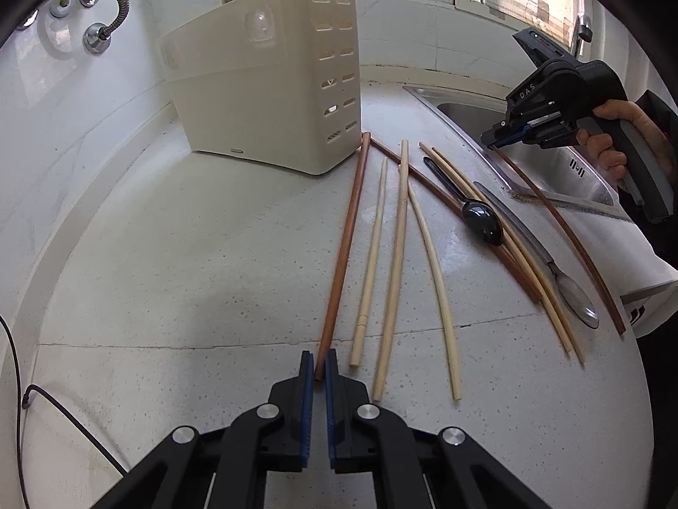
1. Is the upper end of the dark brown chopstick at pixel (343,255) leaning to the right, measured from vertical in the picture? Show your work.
Ends: upper (367,132); lower (317,379)
Result: yes
